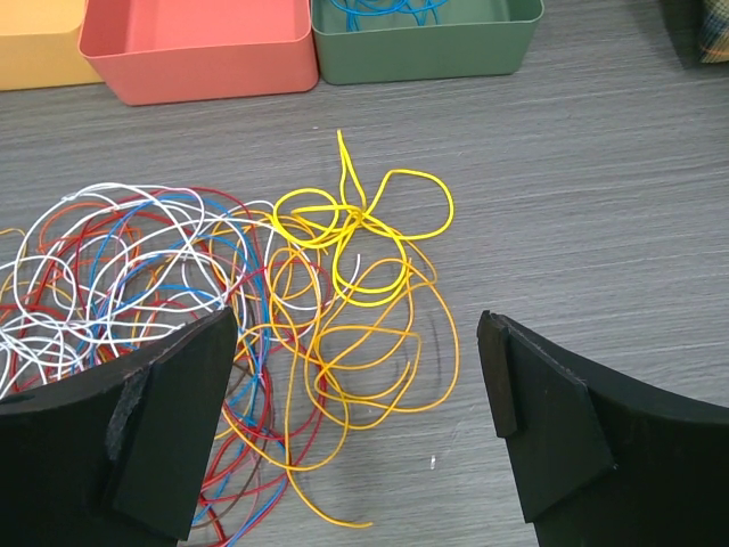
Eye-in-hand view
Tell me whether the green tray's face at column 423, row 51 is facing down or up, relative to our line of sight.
Down.
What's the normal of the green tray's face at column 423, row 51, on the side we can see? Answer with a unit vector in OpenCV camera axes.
[0.06, 0.96, -0.28]
